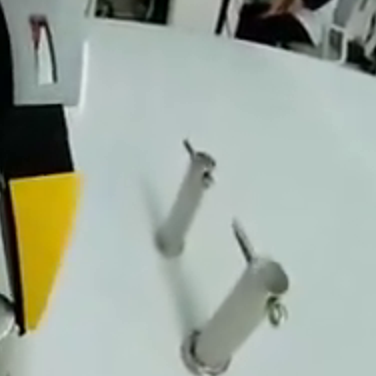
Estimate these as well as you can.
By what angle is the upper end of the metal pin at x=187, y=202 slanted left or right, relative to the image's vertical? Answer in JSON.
{"direction": "right", "degrees": 23}
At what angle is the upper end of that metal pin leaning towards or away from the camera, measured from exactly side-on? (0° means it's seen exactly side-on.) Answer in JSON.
{"direction": "towards", "degrees": 37}
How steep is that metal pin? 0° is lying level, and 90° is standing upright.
89 deg.
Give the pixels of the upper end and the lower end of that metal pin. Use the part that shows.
x=208, y=150 and x=163, y=253
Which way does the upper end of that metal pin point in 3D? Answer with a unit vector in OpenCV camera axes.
(0.33, -0.75, -0.57)
